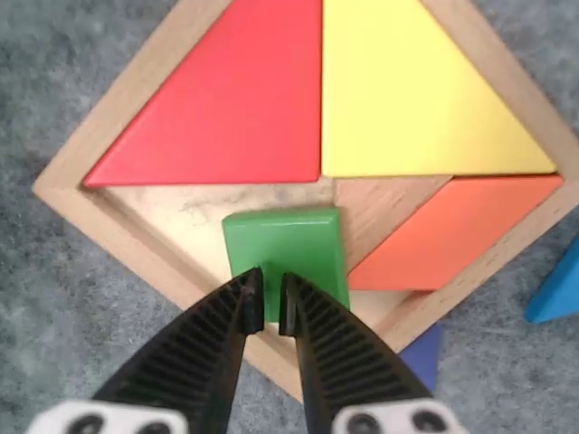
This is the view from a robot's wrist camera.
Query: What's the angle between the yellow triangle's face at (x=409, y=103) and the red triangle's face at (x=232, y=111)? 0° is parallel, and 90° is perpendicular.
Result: 1 deg
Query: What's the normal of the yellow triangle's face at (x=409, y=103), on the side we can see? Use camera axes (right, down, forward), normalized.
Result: [0.02, 0.31, -0.95]
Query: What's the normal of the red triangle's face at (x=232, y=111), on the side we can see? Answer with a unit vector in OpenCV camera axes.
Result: [0.01, 0.29, -0.96]
